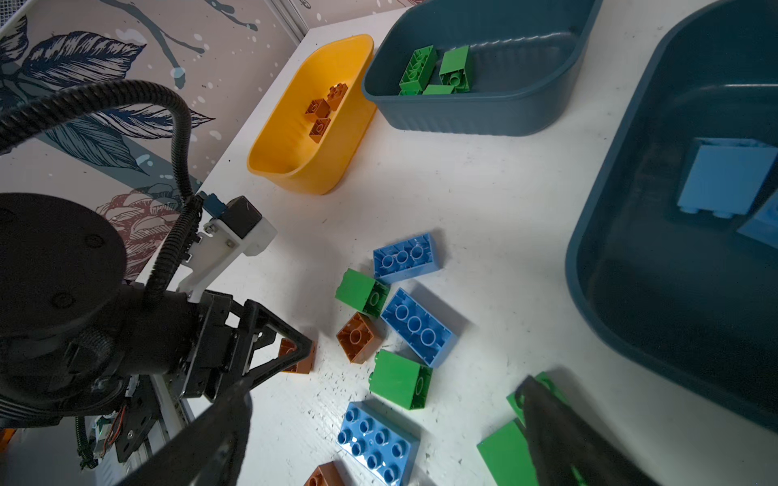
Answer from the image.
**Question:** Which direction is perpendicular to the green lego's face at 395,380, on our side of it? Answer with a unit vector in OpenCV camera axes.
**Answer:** [-0.45, -0.41, -0.79]

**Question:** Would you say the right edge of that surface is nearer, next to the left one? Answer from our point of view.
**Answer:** yes

